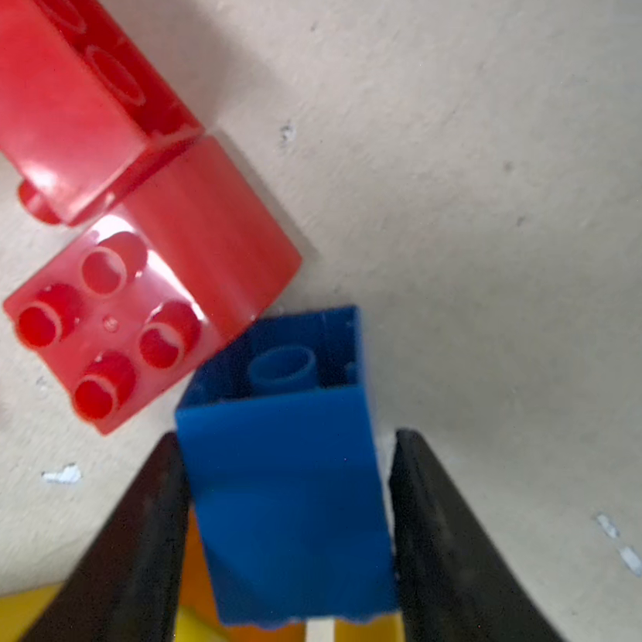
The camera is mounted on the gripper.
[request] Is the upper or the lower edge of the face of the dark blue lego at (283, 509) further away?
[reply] the lower edge
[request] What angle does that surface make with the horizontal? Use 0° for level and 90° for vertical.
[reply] 2 deg
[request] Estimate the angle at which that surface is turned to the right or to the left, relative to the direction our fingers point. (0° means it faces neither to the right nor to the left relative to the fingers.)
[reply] to the left by 7 deg
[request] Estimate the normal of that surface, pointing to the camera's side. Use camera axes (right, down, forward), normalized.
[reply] x=-0.05, y=0.37, z=-0.93
